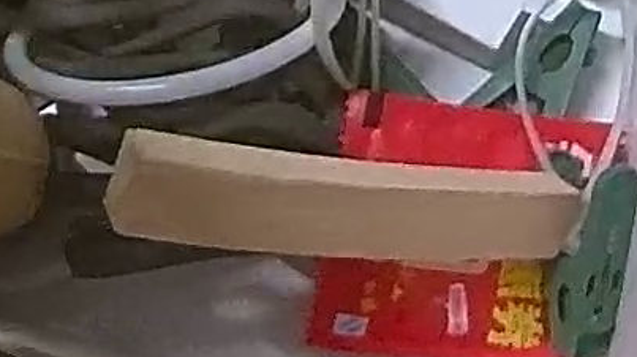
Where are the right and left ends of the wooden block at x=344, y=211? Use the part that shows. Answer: x=580, y=220 and x=110, y=177
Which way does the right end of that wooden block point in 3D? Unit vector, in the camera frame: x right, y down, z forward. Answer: [0.88, 0.11, 0.47]
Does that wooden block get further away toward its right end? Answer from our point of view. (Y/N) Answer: Y
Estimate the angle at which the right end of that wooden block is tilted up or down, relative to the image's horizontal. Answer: 5 degrees down
